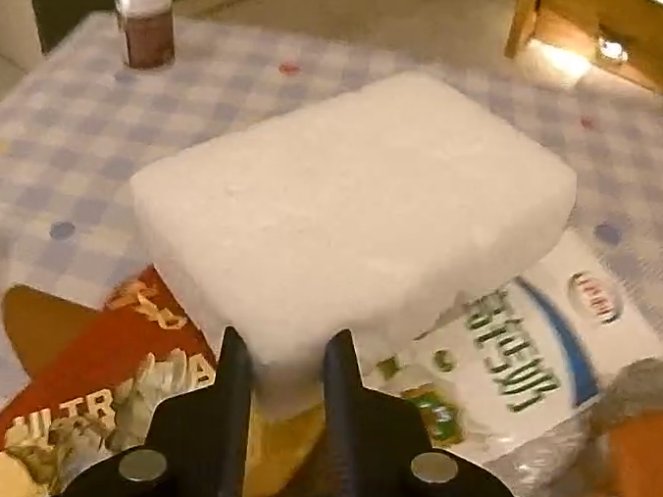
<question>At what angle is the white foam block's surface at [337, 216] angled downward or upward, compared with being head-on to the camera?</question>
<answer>up by 45°</answer>
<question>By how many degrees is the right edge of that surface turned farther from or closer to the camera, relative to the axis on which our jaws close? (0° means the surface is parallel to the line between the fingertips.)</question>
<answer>farther by 1°</answer>
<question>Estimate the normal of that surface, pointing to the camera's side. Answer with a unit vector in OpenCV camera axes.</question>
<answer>x=0.08, y=-0.66, z=-0.75</answer>
